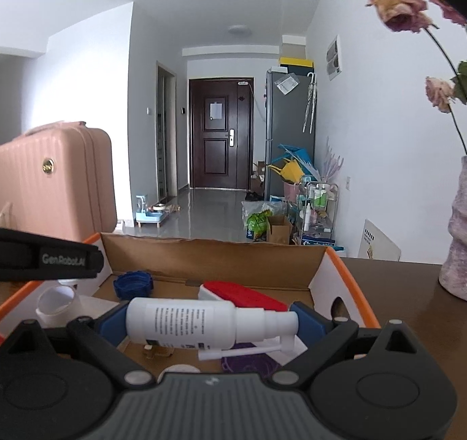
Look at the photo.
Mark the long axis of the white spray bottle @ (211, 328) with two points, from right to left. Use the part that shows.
(297, 334) and (126, 315)
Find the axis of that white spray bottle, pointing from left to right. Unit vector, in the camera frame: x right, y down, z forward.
x=0.97, y=0.17, z=0.18
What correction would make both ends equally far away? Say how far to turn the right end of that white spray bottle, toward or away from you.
turn it toward me by 10°
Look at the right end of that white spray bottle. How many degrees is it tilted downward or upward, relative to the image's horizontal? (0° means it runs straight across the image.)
down by 6°
